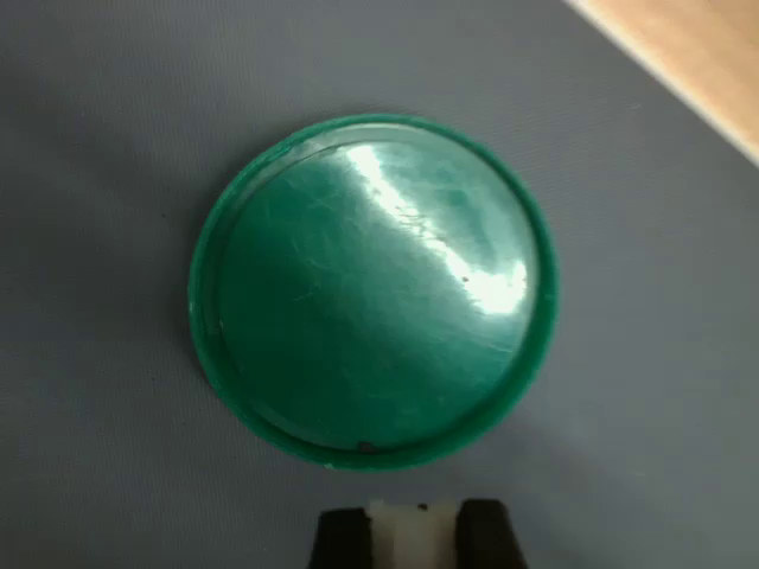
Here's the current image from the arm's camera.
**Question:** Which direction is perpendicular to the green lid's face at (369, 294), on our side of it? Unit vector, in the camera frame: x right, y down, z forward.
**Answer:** (0.11, 0.20, -0.97)

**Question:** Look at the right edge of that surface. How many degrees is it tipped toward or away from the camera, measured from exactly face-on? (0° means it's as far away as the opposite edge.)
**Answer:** away by 5°

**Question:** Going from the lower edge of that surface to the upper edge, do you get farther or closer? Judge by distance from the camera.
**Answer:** closer

